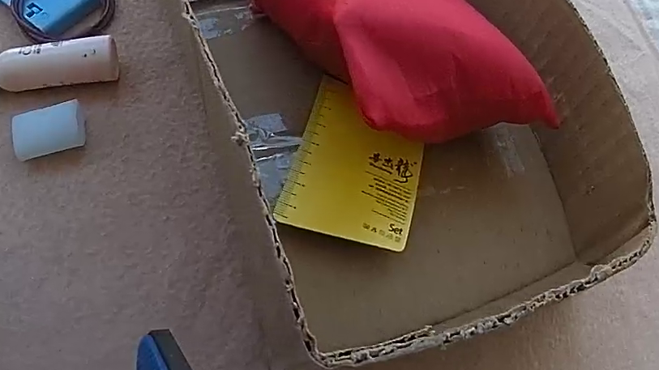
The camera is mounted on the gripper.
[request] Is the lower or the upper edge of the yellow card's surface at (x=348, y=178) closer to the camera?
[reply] The lower edge.
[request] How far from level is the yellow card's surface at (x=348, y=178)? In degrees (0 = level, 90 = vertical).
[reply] 8°.
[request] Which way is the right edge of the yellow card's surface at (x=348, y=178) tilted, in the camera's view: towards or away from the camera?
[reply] Away from the camera.
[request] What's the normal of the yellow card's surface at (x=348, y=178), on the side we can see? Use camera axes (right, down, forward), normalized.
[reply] (0.20, -0.55, -0.81)
